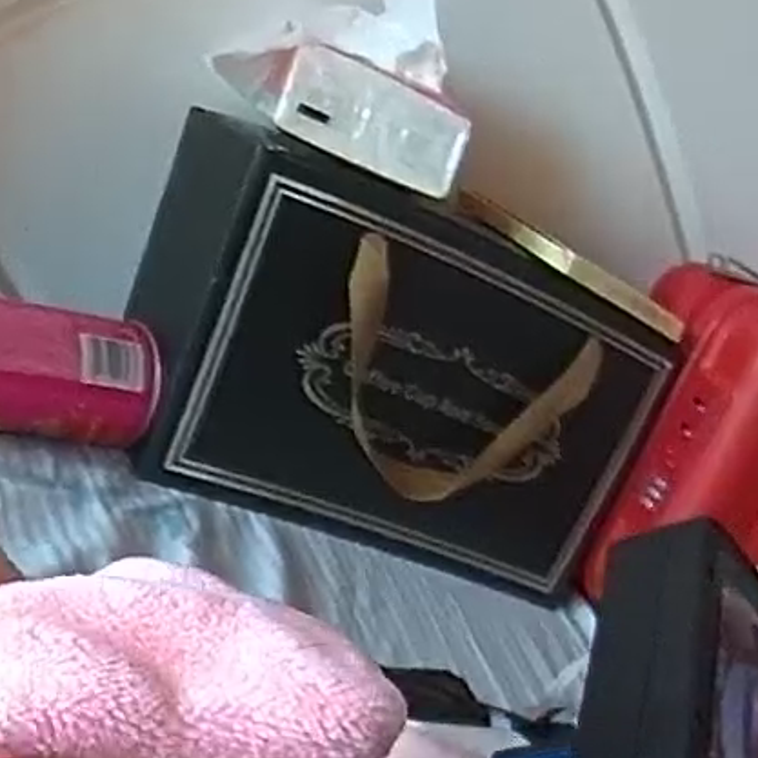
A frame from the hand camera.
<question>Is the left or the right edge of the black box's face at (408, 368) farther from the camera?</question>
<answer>The right edge.</answer>
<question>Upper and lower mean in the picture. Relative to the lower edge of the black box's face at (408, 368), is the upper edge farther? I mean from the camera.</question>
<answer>No.</answer>
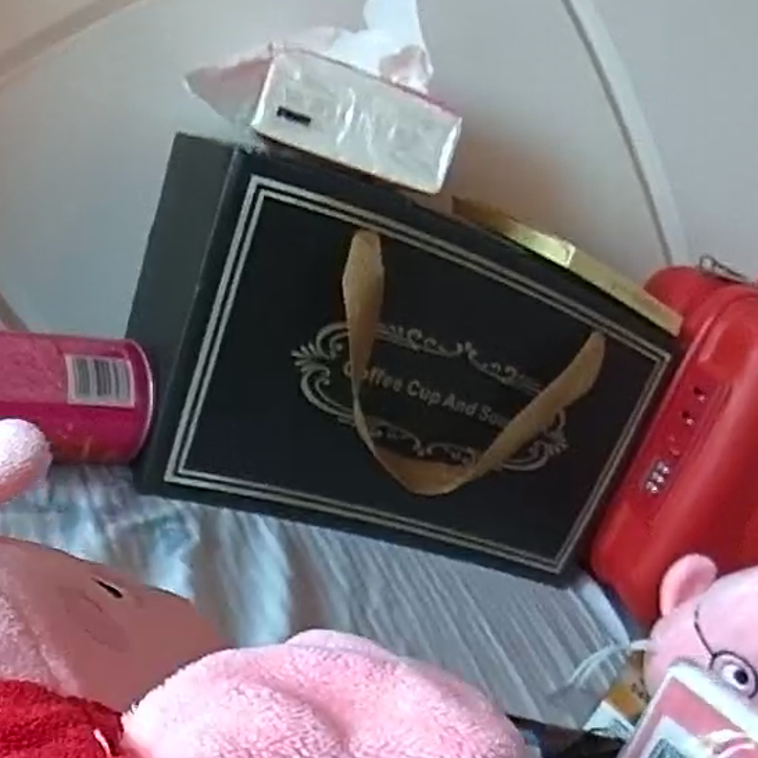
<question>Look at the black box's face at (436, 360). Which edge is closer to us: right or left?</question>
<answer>The left edge.</answer>
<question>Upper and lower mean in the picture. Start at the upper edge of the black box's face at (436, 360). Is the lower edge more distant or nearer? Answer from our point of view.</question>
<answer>More distant.</answer>
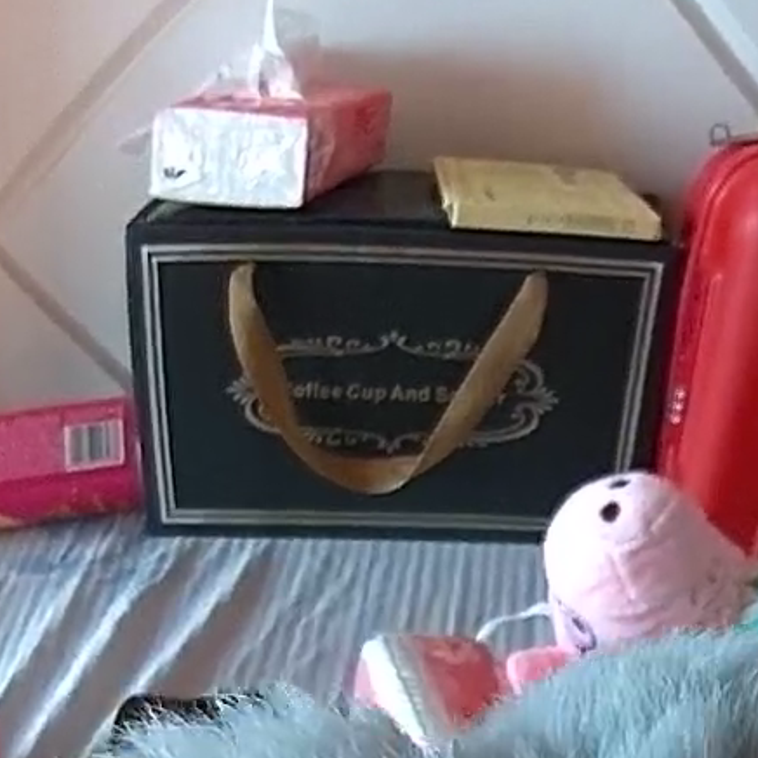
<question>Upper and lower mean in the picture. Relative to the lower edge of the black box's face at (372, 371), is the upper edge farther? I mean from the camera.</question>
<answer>No.</answer>
